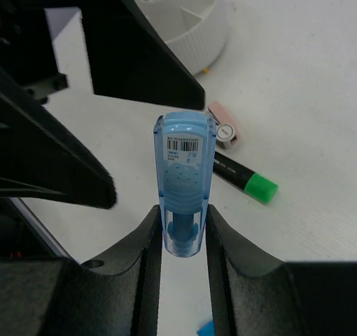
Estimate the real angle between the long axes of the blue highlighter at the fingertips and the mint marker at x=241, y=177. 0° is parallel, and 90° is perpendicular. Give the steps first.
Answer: Ends: lower x=181, y=257; upper x=186, y=111
Axis, upper to lower (right, down, forward): x=-0.02, y=0.85, z=0.52
Other ends: right x=273, y=196; left x=211, y=159
Other axis, left to right: x=0.74, y=0.49, z=-0.47
Result: 81 degrees
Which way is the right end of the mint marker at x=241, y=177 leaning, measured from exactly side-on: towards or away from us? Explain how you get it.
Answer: Ends: right x=273, y=196; left x=211, y=159
Axis, left to right (right, down, forward): x=0.74, y=0.49, z=-0.47
Result: towards
